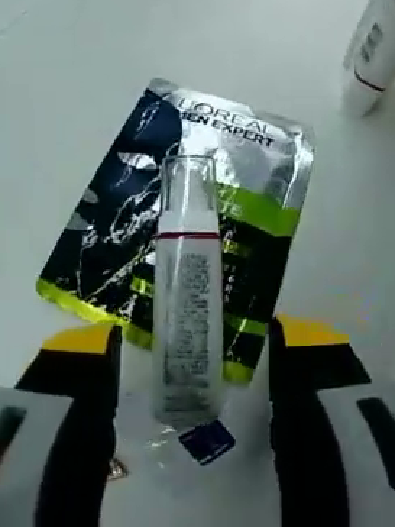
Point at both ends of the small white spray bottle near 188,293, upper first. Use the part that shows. 187,155 and 188,427
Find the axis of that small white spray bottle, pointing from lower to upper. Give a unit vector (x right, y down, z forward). (-0.02, -0.98, 0.21)
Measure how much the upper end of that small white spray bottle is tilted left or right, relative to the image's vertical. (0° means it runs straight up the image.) 0 degrees.
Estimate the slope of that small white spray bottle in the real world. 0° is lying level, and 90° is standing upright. 1 degree.
